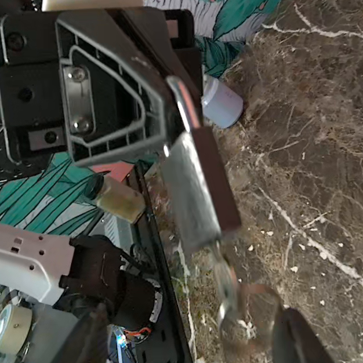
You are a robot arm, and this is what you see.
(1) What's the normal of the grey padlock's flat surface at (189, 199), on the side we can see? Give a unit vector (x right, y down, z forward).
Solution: (-0.84, 0.13, -0.53)
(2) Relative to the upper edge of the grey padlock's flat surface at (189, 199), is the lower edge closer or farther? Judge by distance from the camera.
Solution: Farther
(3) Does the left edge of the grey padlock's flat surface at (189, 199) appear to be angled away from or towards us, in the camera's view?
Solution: Away
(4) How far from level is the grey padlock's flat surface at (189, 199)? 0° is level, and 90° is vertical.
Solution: 32 deg
